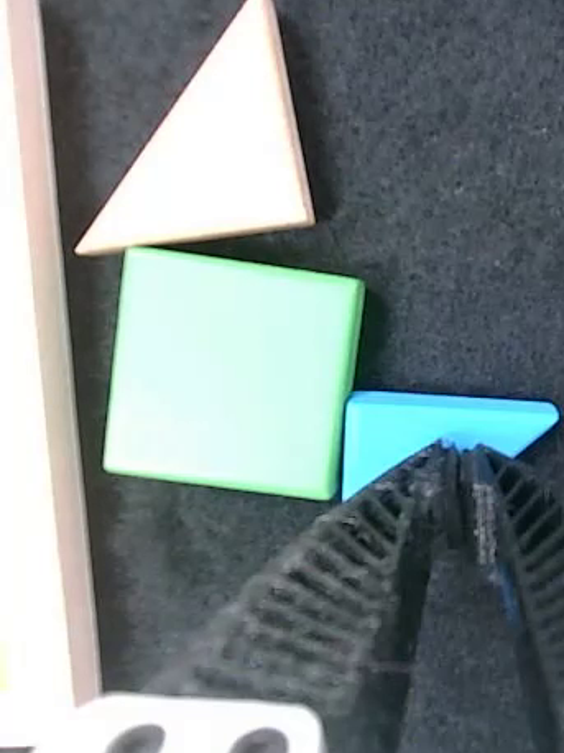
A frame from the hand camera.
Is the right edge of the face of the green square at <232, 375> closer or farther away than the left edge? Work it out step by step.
Normal (right, down, forward): (-0.28, 0.08, -0.96)
Result: closer

